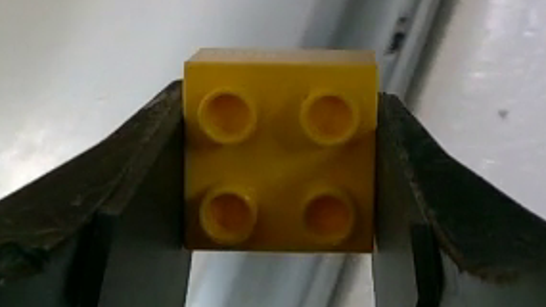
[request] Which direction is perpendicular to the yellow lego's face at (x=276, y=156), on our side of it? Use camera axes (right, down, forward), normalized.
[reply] [-0.04, 0.25, -0.97]
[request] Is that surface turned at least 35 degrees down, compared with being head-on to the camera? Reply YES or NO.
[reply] NO
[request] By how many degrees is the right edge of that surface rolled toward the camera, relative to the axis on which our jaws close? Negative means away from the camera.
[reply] -1
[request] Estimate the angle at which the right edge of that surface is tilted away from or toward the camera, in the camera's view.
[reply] Toward by 2 degrees
